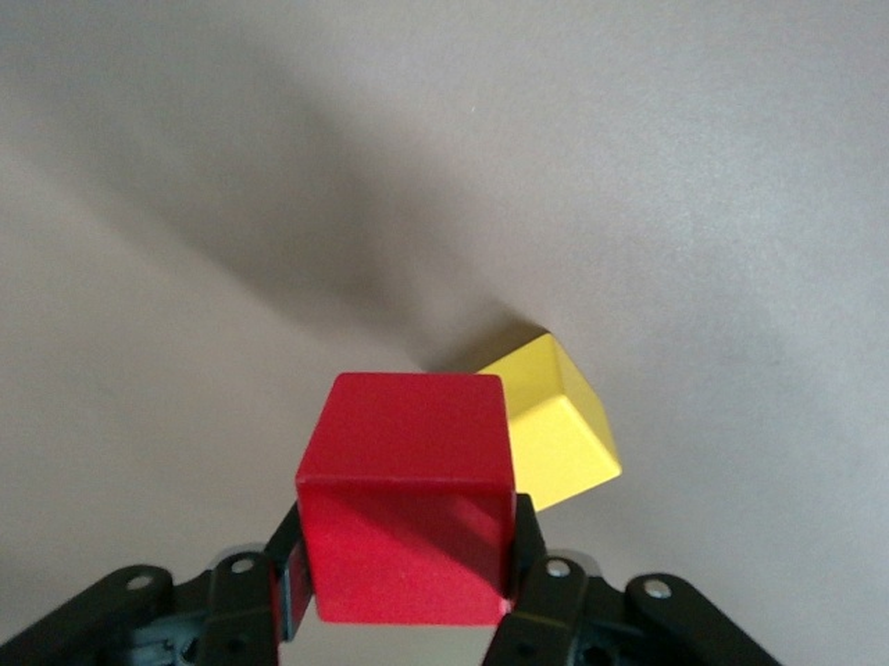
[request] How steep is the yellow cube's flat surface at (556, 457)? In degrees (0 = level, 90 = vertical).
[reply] 5 degrees.
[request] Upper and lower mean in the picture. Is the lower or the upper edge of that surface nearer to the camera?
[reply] The upper edge.
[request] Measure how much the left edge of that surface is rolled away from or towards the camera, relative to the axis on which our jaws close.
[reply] Away from the camera by 5 degrees.
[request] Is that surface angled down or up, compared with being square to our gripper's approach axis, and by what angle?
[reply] Down by 20 degrees.
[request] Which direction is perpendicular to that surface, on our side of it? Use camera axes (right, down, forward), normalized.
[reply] x=-0.09, y=0.41, z=-0.91
